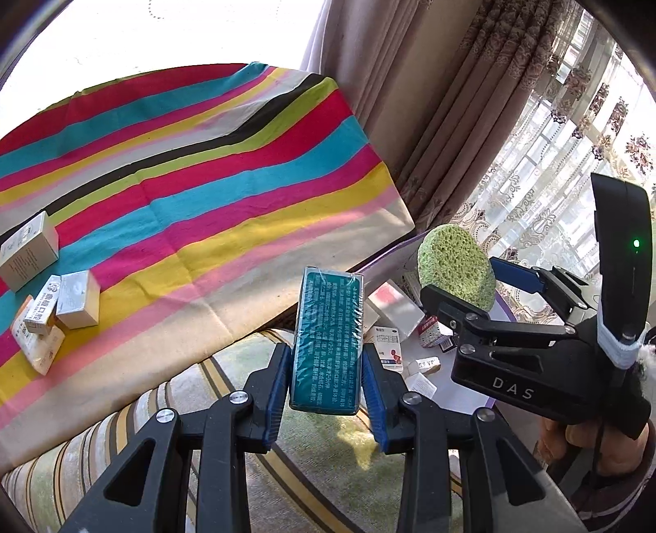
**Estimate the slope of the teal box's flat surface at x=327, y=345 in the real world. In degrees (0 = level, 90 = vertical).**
12 deg

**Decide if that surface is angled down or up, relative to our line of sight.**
Up

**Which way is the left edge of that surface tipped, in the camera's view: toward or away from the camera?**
Toward the camera

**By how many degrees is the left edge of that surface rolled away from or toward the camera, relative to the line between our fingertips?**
8 deg toward the camera

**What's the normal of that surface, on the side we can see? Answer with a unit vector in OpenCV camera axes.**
[0.16, -0.49, -0.85]

